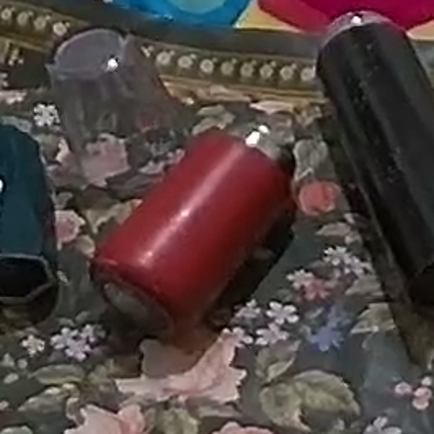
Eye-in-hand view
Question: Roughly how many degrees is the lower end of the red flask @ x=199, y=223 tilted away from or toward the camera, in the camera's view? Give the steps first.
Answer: Ends: lower x=122, y=318; upper x=274, y=126
Axis, upper to lower (right, down, forward): [-0.52, 0.71, -0.48]
Result: 28° toward the camera

